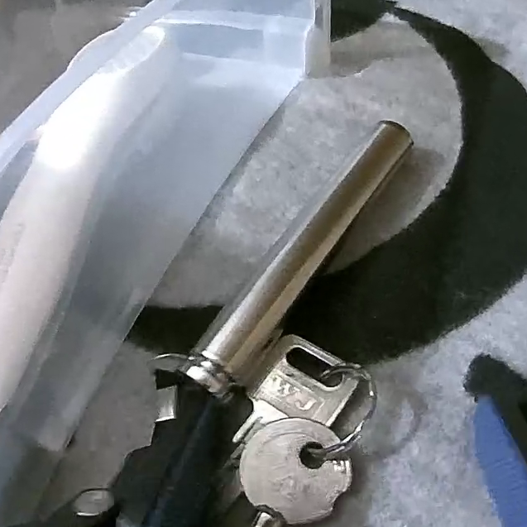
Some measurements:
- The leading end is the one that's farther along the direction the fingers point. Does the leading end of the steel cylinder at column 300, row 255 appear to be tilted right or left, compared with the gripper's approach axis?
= Right
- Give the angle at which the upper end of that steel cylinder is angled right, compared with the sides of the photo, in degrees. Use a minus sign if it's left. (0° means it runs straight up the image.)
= 38
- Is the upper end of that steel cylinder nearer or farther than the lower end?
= Farther
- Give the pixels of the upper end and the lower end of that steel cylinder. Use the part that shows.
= column 402, row 126 and column 201, row 386
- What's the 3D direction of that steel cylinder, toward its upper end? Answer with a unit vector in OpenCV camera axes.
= [0.57, -0.71, 0.42]
